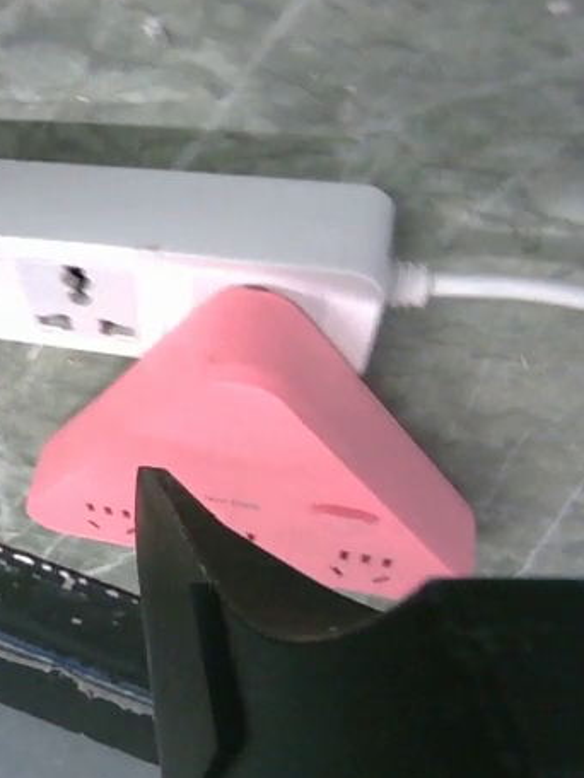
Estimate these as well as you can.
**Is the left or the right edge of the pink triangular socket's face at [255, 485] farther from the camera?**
the left edge

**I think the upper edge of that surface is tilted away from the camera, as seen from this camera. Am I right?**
no

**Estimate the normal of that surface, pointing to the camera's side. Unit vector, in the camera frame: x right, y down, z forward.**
x=-0.10, y=0.79, z=-0.61

